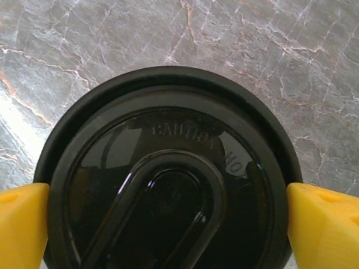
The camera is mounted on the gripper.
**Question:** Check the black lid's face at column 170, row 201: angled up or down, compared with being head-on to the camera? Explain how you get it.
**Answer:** Normal (right, down, forward): [0.06, 0.11, -0.99]
Result: down

